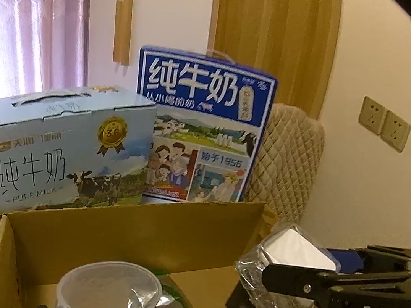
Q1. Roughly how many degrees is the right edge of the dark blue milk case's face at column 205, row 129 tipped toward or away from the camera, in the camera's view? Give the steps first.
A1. Normal (right, down, forward): (0.08, 0.41, -0.91)
Result: away by 5 deg

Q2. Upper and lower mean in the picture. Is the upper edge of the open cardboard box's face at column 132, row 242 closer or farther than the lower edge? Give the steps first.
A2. Normal (right, down, forward): (0.42, 0.46, -0.78)
Result: closer

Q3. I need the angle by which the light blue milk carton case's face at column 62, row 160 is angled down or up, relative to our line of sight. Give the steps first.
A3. Normal (right, down, forward): (0.67, 0.45, -0.59)
Result: down by 27 deg

